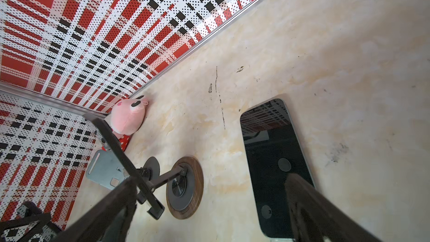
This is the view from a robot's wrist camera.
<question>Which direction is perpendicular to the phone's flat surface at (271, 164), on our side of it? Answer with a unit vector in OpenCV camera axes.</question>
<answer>[-0.63, -0.28, -0.72]</answer>
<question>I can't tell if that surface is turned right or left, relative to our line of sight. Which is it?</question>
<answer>Left</answer>
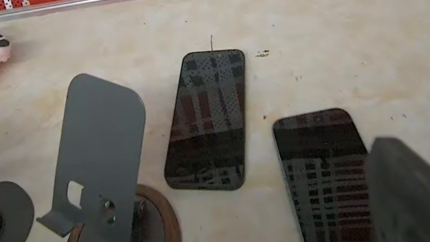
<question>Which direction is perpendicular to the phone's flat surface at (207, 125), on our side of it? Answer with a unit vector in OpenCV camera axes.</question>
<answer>[-0.15, -0.61, -0.78]</answer>
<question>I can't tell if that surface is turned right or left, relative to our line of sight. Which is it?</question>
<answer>Left</answer>
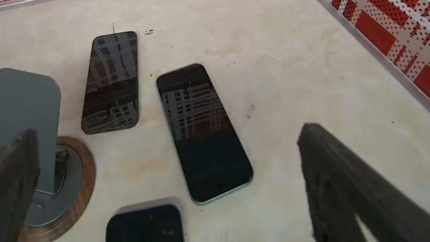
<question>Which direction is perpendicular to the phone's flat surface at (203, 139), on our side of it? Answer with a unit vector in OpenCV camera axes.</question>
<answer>[0.03, -0.46, -0.89]</answer>
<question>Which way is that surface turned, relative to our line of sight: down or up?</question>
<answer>Up</answer>
